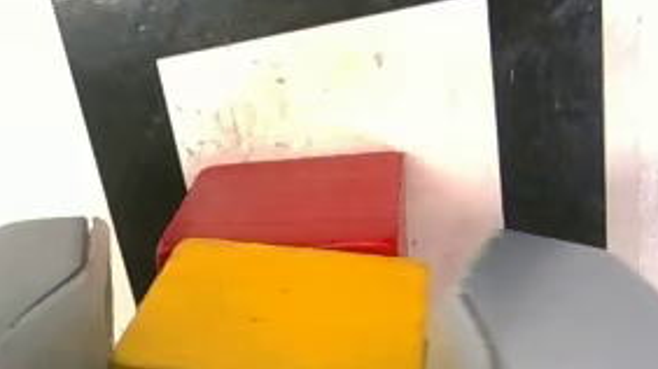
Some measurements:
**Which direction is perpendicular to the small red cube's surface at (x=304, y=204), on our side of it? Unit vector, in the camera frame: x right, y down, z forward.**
[-0.09, -0.93, -0.35]

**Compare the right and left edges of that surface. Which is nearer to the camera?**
The right edge

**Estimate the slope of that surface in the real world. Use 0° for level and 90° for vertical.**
89°

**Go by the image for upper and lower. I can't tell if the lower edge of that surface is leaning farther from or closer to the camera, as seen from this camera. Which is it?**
Closer to the camera

